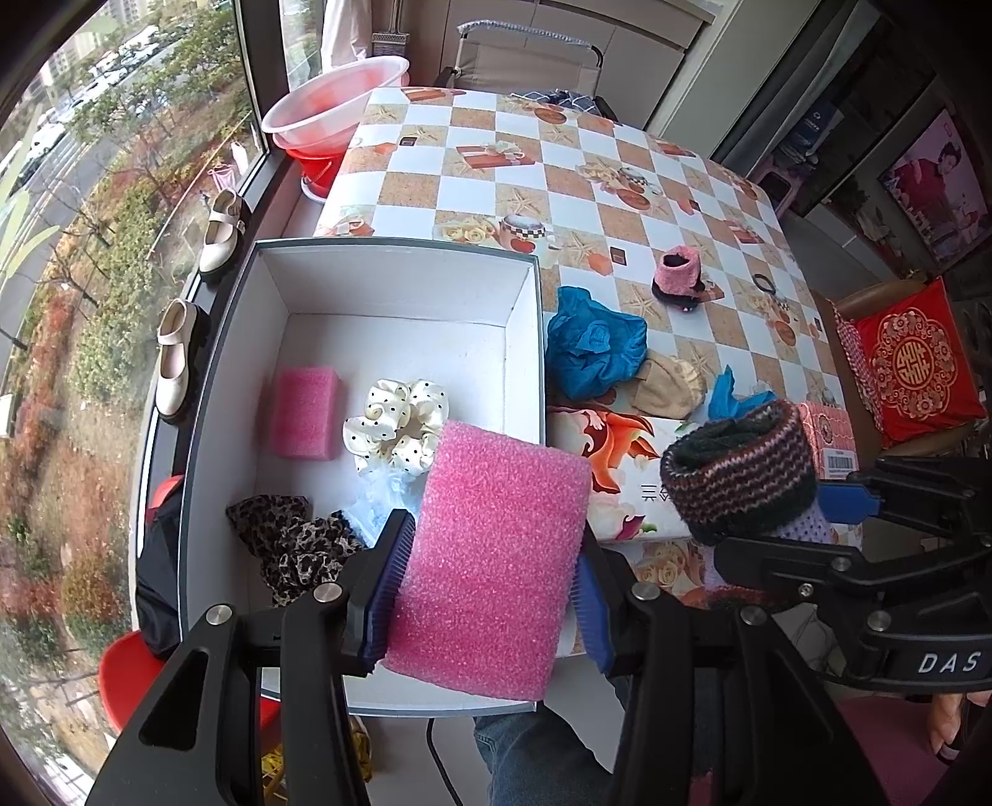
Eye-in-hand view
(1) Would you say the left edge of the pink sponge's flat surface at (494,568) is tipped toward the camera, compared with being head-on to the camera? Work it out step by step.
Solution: Normal (right, down, forward): (0.16, -0.36, -0.92)
Result: yes
